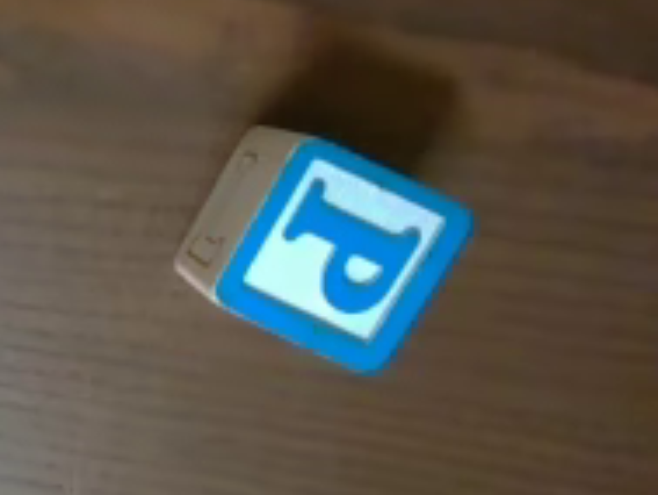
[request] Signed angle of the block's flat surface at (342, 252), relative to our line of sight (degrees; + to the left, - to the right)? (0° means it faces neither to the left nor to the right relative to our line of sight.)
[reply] -18
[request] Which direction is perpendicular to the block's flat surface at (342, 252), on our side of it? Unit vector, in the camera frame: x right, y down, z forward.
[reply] (0.30, 0.15, -0.94)
